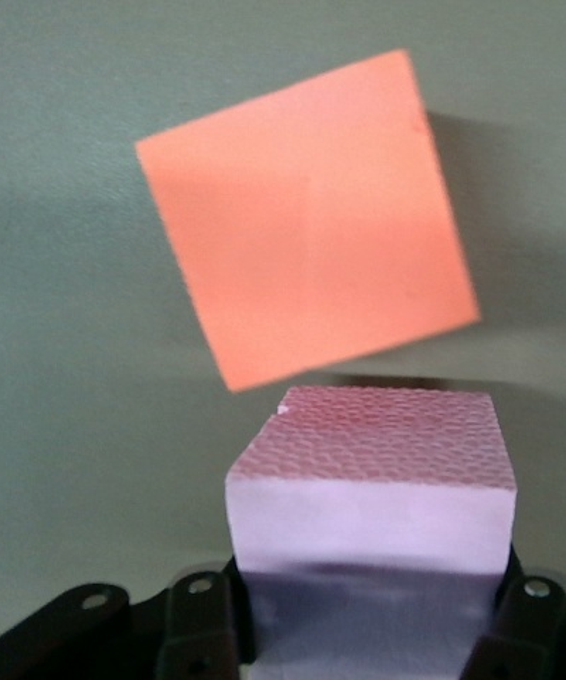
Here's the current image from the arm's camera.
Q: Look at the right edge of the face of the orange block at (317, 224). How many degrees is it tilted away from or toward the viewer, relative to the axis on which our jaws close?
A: 0 degrees
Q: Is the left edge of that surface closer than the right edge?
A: nope
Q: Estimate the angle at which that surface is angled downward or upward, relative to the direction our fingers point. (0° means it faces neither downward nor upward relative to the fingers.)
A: 8 degrees downward
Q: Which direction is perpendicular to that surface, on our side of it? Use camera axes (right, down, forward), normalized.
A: x=-0.23, y=0.21, z=-0.95
